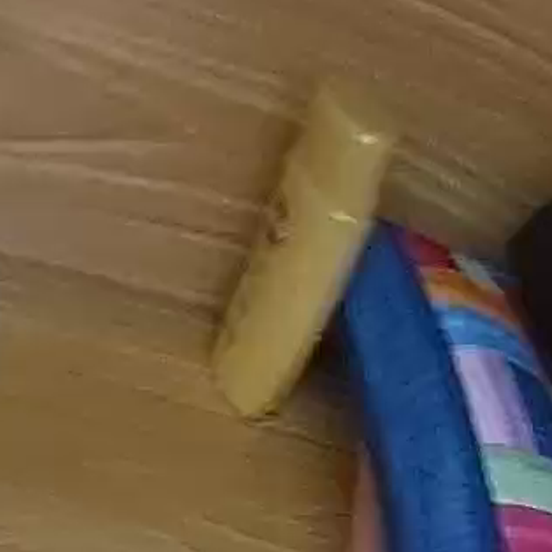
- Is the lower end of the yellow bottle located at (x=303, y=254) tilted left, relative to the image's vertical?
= yes
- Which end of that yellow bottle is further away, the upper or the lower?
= lower
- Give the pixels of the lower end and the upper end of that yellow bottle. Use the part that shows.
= (x=234, y=408) and (x=361, y=95)
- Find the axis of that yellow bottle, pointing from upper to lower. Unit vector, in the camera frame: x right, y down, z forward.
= x=-0.38, y=0.79, z=0.48
